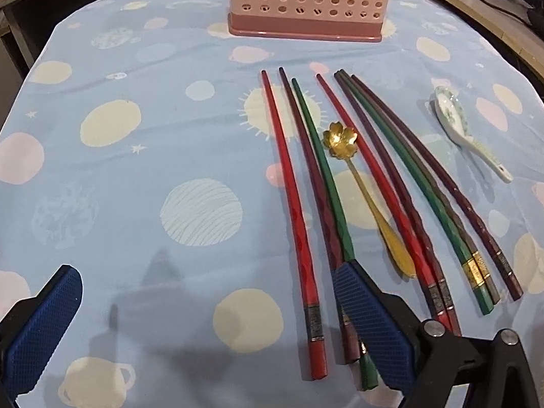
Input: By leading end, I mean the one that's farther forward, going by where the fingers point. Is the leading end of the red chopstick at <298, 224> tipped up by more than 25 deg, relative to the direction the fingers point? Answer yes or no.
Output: yes
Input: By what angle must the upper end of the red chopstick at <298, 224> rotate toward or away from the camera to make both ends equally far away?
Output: turn it 35 deg toward the camera
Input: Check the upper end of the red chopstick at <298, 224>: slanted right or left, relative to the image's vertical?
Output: left
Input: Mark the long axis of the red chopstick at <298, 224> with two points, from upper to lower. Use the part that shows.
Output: <262, 71> and <319, 379>
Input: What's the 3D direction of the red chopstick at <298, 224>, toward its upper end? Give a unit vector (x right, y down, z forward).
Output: x=-0.14, y=-0.85, z=0.51
